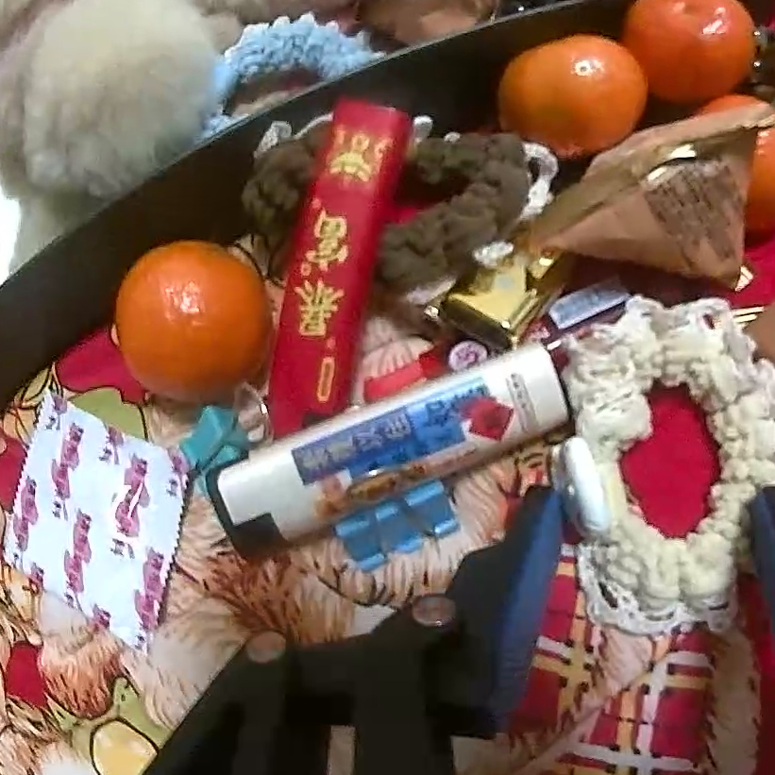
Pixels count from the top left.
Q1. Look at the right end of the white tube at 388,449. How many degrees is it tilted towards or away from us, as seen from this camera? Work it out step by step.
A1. Ends: right 559,376; left 220,522
Axis, left to right (right, down, forward): x=0.93, y=-0.37, z=0.04
Result: 0°

